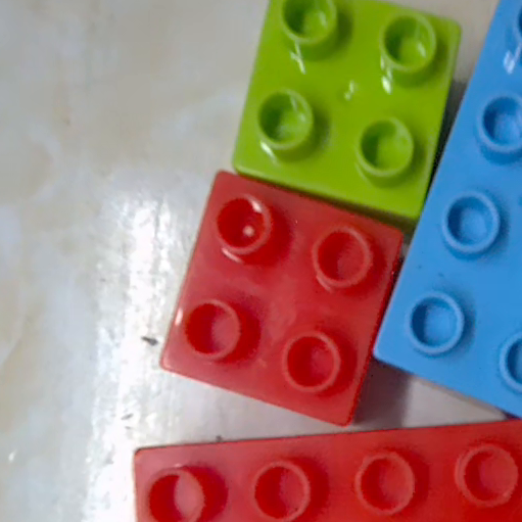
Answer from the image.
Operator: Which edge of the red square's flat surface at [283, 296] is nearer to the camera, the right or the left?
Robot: right
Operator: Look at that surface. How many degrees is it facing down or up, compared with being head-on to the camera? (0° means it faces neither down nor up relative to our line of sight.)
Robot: 9° up
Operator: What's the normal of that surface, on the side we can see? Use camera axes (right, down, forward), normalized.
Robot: x=-0.22, y=-0.19, z=-0.96
